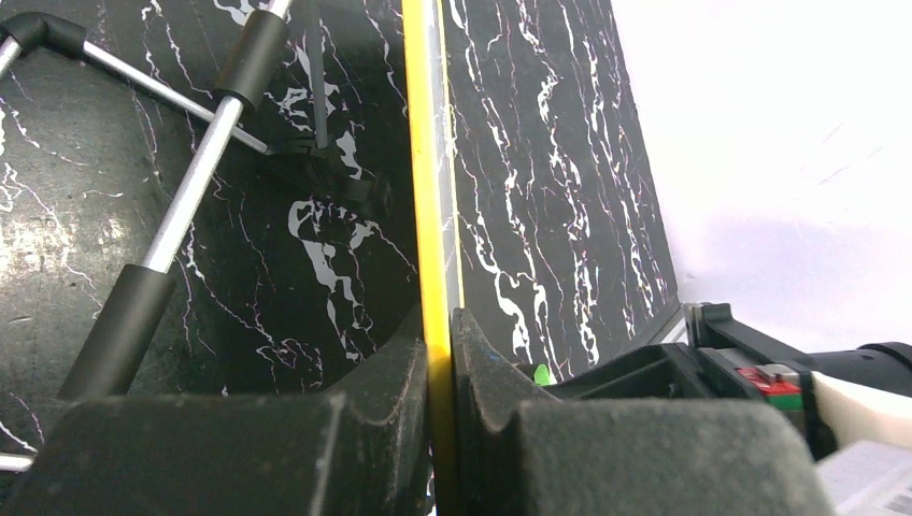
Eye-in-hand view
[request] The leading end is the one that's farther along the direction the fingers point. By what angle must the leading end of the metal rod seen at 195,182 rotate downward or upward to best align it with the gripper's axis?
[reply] Turn it 17 degrees downward.
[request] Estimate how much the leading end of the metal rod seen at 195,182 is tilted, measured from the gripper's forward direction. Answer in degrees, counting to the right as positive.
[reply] 11
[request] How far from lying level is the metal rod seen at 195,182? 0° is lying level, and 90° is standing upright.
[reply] 1 degree.
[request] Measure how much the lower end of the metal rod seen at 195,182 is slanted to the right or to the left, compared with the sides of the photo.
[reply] 26 degrees to the left.
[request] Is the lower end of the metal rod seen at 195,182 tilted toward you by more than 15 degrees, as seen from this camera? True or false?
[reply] True.
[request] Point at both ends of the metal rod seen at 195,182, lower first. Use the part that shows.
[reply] 153,269 and 236,98
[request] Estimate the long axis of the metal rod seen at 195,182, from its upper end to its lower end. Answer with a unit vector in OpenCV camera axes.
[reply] [-0.18, 0.90, -0.40]
